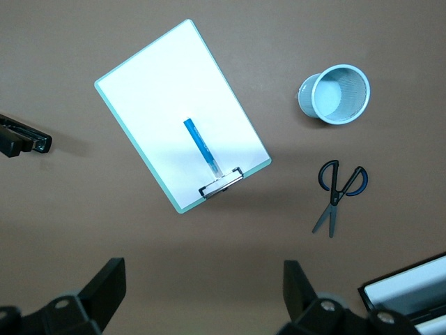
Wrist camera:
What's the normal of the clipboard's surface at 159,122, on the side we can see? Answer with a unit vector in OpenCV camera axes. x=-0.04, y=0.20, z=-0.98
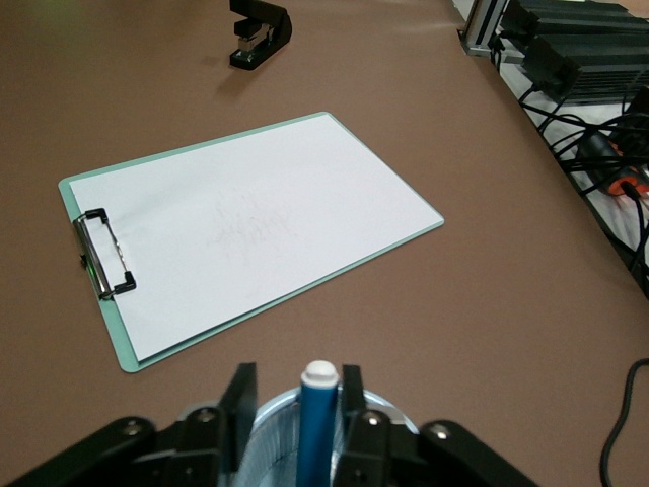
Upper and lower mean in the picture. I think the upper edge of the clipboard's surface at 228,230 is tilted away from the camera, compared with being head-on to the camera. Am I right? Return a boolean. true
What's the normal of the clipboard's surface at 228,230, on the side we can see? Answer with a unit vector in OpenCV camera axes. x=0.11, y=-0.66, z=-0.74
